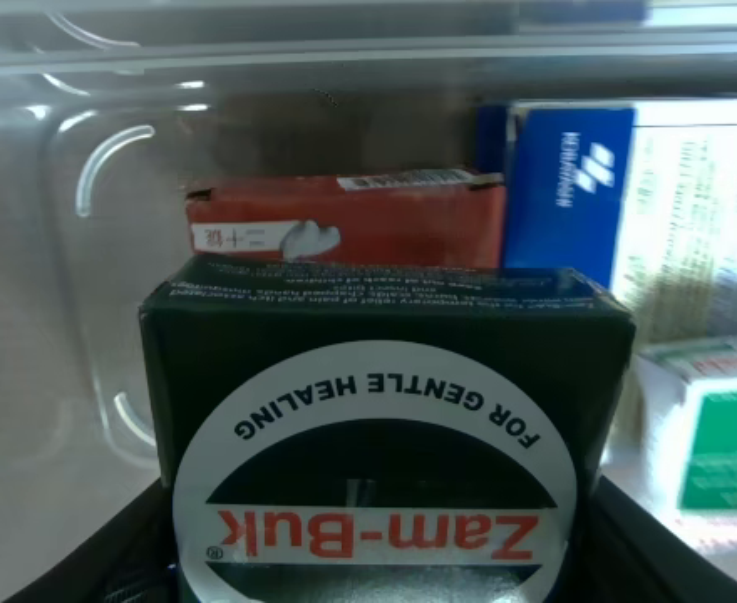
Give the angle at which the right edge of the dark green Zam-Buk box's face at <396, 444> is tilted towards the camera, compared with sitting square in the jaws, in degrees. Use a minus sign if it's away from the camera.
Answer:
-1
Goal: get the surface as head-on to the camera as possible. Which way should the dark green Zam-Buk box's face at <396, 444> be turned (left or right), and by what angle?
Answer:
turn it left by 4 degrees
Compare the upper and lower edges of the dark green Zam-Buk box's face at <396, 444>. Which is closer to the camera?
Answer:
the upper edge
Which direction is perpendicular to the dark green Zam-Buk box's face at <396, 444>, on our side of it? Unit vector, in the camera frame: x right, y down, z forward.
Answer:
(0.02, 0.26, -0.97)
